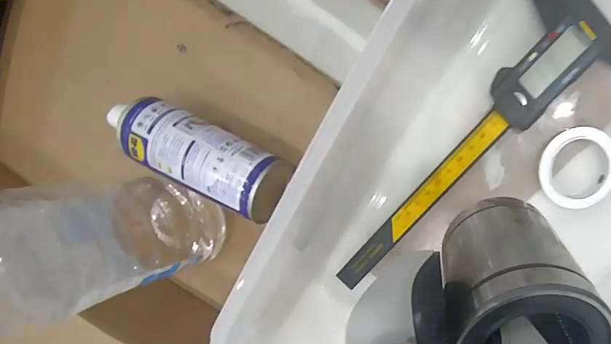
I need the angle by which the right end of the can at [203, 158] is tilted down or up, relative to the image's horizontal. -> 29 degrees down
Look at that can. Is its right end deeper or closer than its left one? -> closer
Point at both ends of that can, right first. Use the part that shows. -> [279, 199] and [111, 107]
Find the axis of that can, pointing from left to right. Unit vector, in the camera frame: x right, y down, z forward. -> (0.82, 0.44, -0.36)
